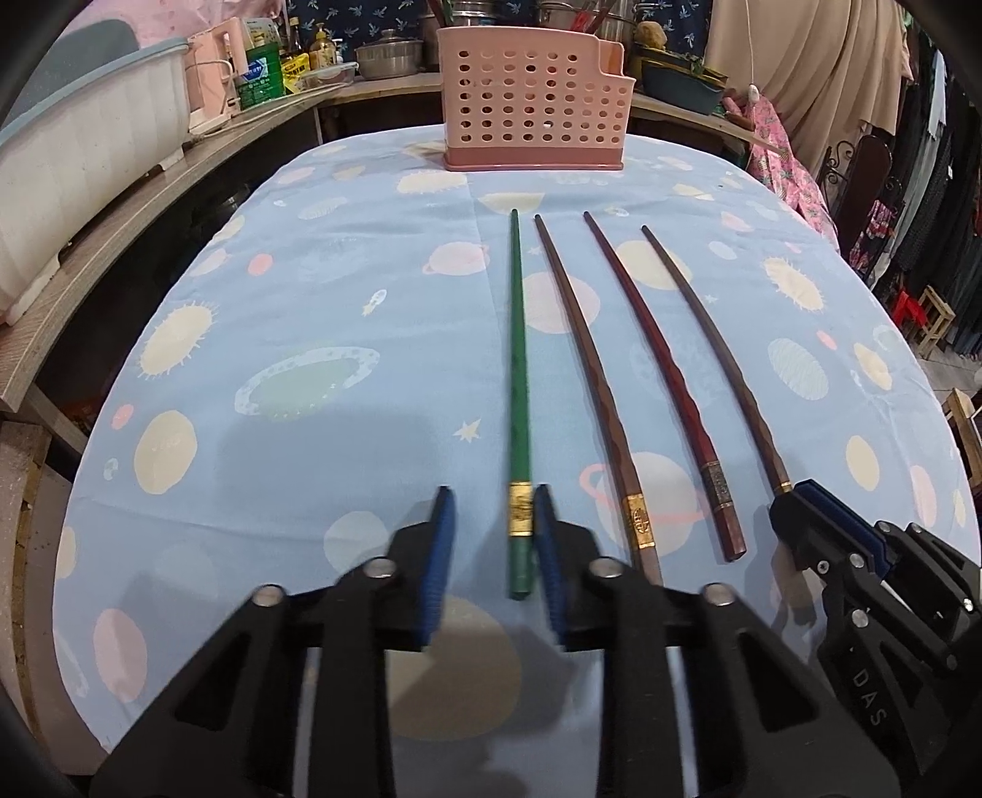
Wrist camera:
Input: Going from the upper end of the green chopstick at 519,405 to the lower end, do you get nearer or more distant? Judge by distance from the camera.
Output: nearer
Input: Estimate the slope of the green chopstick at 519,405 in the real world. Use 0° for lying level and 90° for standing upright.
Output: 0°
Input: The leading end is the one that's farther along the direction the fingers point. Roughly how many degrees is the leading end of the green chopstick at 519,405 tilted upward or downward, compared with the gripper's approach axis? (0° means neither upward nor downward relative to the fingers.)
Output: 39° up
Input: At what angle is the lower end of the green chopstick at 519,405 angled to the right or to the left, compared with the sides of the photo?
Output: 1° right
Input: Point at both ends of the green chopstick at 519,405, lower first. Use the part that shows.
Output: 519,600 and 513,210
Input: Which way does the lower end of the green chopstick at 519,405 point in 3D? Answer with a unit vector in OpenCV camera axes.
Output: x=-0.03, y=0.82, z=-0.58
